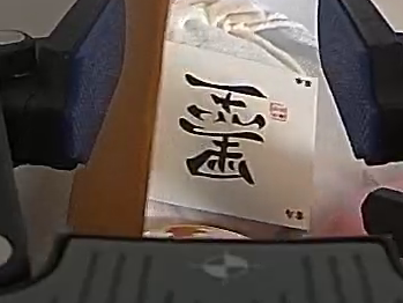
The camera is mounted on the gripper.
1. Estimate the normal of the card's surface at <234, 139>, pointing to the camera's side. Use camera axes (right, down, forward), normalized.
[0.33, -0.32, -0.89]
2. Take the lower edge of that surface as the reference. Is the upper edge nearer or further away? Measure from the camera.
Further away
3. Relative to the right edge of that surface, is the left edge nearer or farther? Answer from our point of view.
Nearer
